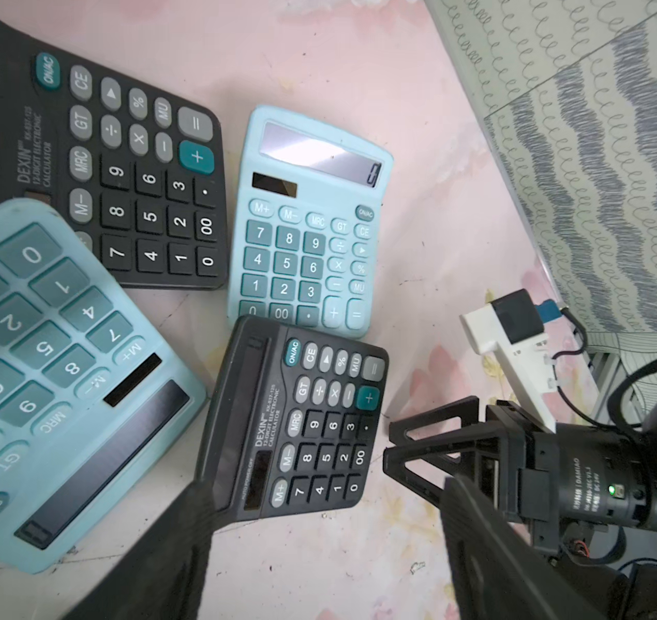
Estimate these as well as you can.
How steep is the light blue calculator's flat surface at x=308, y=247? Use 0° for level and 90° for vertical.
9°.

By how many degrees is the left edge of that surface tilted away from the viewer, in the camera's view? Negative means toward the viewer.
-26

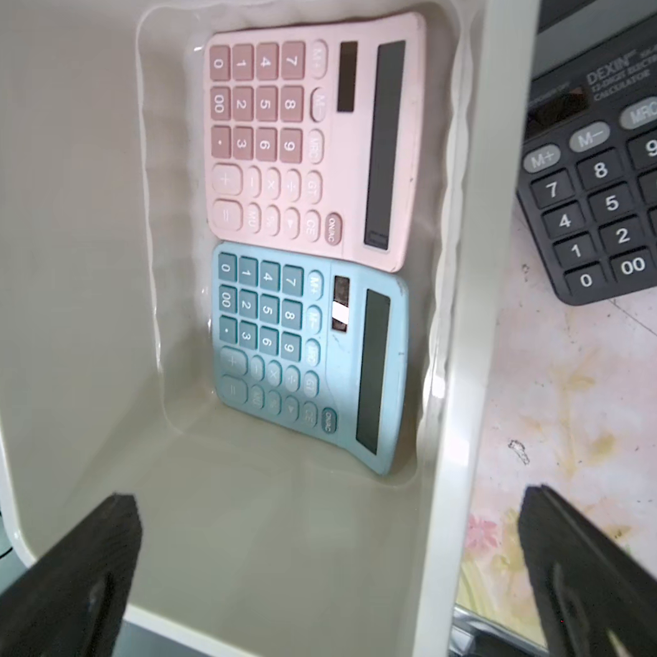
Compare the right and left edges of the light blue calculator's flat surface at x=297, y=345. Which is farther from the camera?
The left edge.

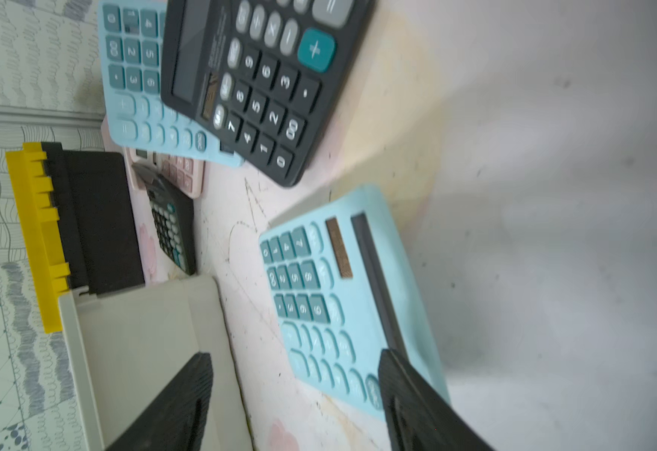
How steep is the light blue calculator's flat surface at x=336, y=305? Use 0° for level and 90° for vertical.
8°.

